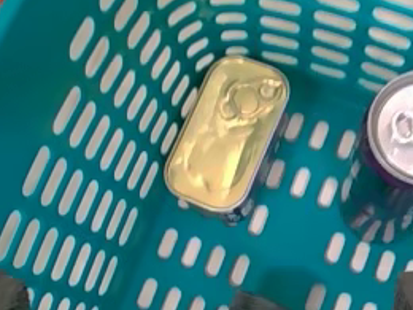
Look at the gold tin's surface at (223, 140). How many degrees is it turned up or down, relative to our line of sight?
20° up
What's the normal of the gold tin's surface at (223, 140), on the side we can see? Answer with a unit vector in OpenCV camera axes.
x=-0.12, y=-0.33, z=-0.94
